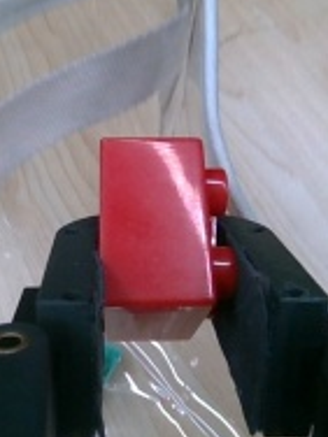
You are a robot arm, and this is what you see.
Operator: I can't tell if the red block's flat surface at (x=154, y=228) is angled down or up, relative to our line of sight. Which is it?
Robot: up
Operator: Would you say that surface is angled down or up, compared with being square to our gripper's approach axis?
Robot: up
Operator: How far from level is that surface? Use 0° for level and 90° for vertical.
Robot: 6°
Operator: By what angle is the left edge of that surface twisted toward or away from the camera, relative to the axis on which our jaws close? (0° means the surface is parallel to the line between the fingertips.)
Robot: 1° away from the camera
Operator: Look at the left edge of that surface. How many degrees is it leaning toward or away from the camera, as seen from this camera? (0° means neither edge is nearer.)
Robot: 3° toward the camera
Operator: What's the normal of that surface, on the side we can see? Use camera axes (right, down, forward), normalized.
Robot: [0.07, -0.37, -0.93]
